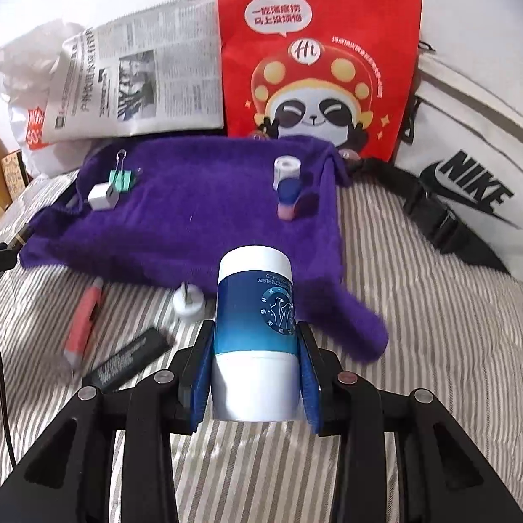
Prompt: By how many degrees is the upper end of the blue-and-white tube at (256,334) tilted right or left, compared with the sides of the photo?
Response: left by 1 degree

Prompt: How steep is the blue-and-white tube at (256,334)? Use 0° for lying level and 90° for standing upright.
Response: 7 degrees

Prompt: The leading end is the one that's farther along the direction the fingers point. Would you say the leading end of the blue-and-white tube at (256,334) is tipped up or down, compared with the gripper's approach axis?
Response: up

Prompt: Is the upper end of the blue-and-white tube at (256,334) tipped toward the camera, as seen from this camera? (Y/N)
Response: N

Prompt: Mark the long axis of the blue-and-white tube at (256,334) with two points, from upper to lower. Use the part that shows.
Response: (253,246) and (258,422)

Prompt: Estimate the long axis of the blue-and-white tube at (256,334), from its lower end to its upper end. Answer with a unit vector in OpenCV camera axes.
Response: (-0.03, -0.85, 0.52)

